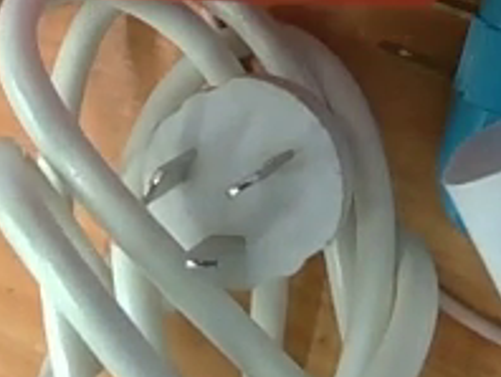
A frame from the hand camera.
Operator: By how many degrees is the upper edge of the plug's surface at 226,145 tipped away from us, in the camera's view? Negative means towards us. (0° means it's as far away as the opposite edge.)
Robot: -7
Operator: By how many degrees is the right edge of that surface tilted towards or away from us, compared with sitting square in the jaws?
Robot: 13 deg towards us
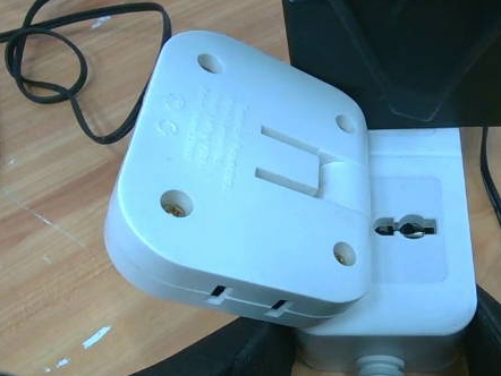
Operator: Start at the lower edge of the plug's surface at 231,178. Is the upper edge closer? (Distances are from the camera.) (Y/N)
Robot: N
